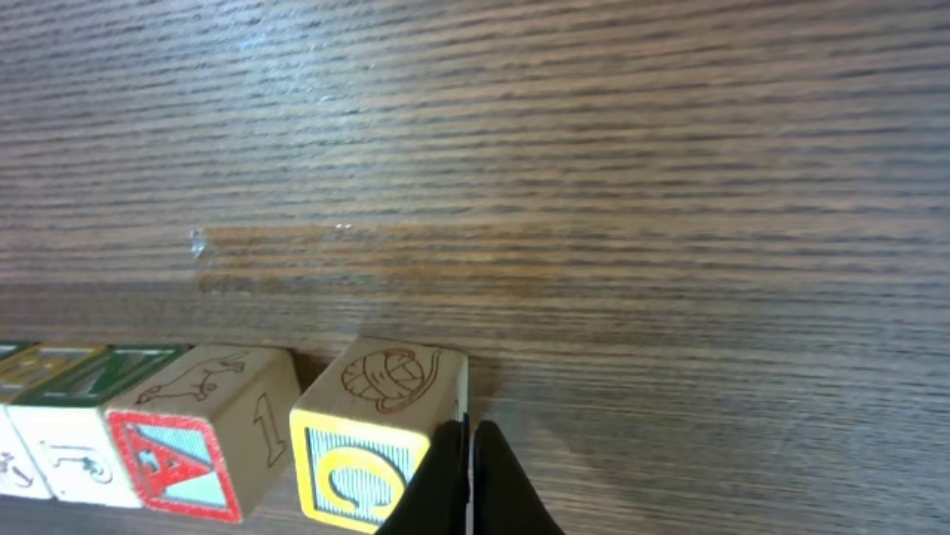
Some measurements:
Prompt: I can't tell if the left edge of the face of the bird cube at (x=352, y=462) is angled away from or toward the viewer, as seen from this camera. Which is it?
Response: Away.

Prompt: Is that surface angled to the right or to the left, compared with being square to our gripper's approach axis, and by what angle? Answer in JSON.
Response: {"direction": "left", "degrees": 14}

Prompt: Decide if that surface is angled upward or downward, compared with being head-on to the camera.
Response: Down.

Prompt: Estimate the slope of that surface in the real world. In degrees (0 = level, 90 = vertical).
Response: 2°.

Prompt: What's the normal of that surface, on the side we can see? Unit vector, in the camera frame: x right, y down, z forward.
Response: (-0.24, 0.35, -0.90)

